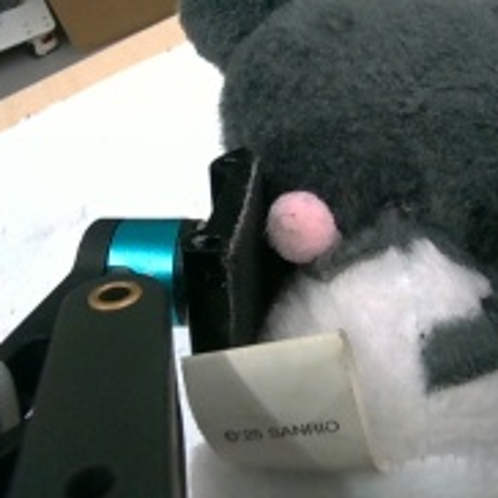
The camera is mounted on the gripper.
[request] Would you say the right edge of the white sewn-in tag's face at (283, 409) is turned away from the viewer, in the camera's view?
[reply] no
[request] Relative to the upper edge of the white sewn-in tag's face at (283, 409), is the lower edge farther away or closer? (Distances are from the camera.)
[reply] farther away
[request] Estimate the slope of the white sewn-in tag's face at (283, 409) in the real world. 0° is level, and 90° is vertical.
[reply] 59°
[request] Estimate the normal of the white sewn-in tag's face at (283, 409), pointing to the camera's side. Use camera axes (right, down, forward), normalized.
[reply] [-0.32, 0.38, -0.87]
